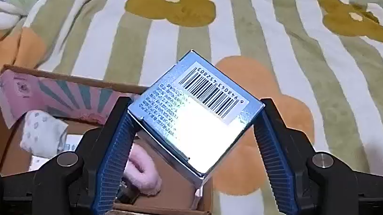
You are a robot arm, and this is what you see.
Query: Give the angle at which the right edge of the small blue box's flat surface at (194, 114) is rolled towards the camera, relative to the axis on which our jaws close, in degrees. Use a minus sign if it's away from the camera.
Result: -1
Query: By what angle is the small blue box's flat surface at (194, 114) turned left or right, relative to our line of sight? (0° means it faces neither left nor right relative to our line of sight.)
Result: 1 degree right
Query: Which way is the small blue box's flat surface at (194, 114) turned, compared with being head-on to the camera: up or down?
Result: up
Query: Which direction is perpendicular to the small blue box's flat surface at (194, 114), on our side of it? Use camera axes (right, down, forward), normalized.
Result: [0.02, -0.35, -0.94]
